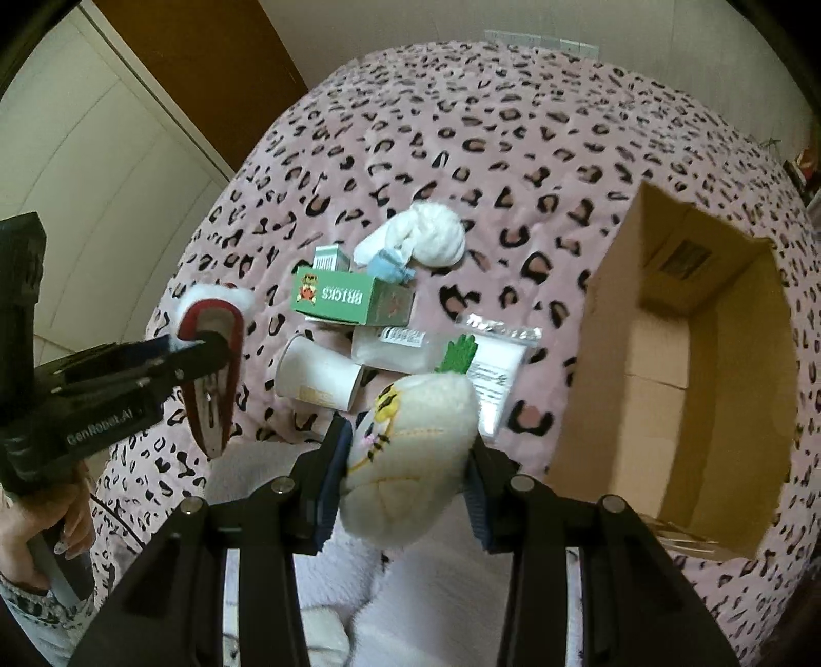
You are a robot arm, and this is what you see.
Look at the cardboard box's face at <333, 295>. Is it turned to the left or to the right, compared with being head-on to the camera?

To the left

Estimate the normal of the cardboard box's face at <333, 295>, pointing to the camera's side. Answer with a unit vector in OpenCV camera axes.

x=-0.27, y=-0.01, z=-0.96

